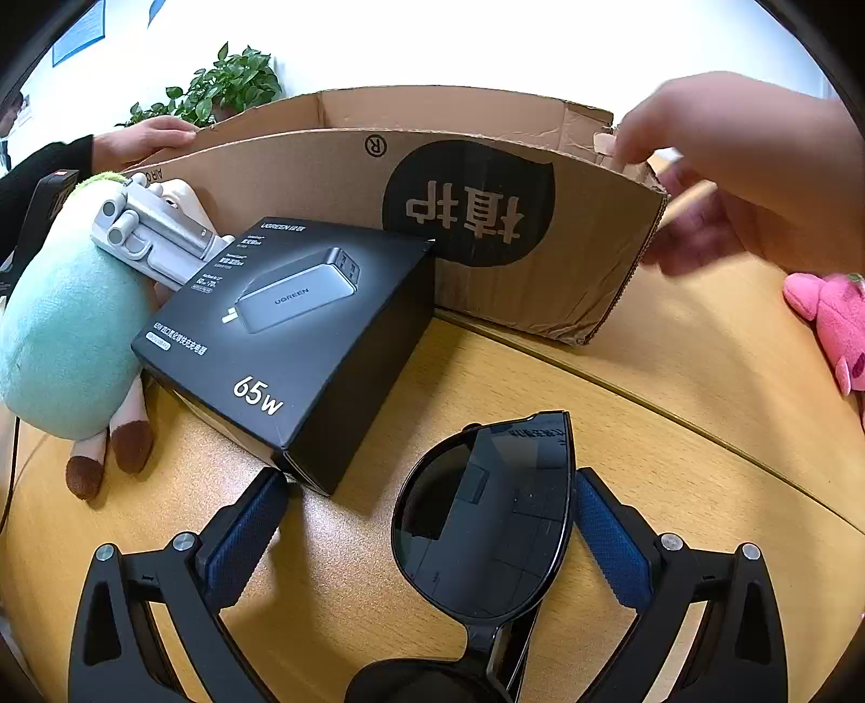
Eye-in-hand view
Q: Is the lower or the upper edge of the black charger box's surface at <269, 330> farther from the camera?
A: Upper
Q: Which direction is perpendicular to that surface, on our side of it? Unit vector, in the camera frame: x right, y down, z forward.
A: [0.01, -0.63, -0.78]
